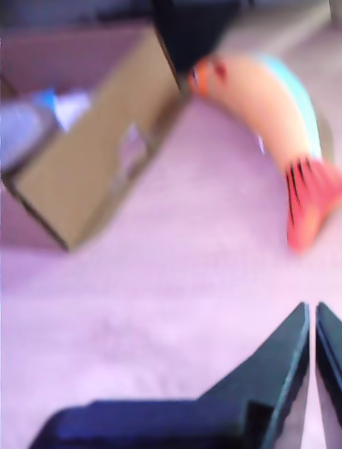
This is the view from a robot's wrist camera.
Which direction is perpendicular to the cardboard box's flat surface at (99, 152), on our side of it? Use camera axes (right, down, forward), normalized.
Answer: x=0.85, y=0.06, z=-0.52
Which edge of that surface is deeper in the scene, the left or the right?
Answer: the right edge
